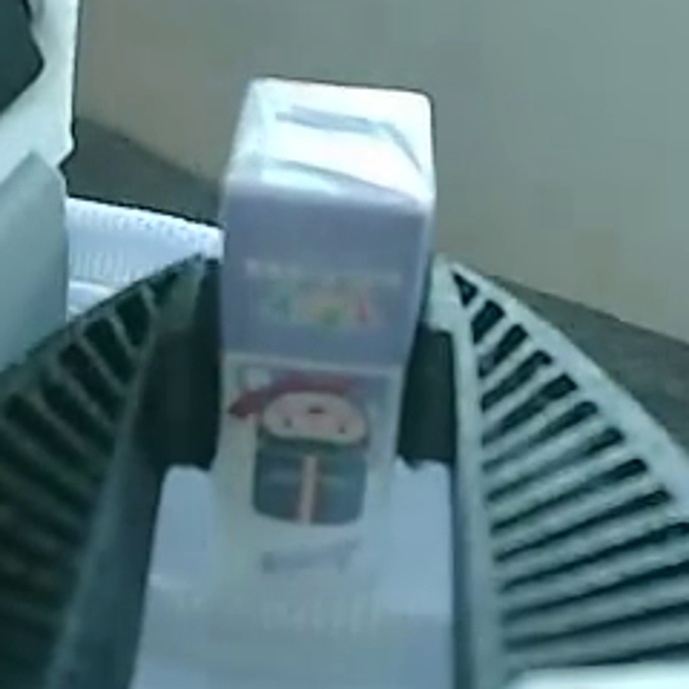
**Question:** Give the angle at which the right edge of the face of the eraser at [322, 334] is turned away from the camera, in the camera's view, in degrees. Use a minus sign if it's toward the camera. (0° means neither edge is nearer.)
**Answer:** -5

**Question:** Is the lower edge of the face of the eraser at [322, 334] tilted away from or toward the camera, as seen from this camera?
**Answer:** Away

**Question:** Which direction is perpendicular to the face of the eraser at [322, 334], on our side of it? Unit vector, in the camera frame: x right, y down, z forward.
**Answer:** (-0.05, 0.55, -0.84)

